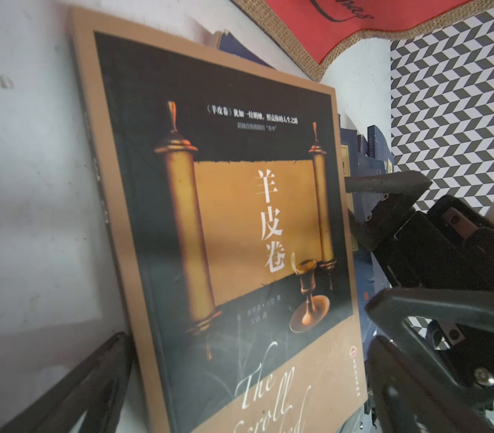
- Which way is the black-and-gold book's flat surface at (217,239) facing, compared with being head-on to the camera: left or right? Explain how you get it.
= Normal (right, down, forward): x=0.65, y=-0.06, z=-0.76
Result: Right
